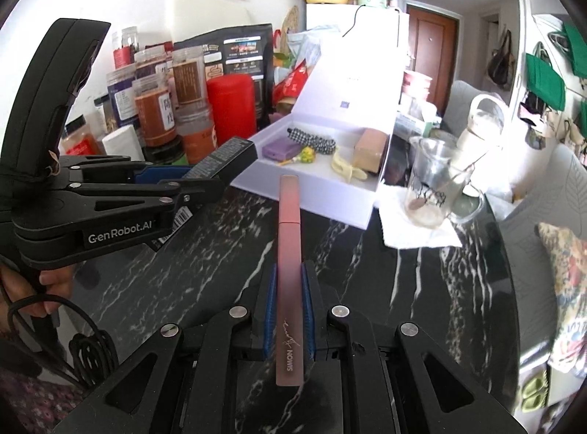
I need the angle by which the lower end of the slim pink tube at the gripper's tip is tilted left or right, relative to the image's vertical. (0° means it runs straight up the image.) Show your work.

Ends: lower (x=290, y=385); upper (x=289, y=175)
Result: 0°

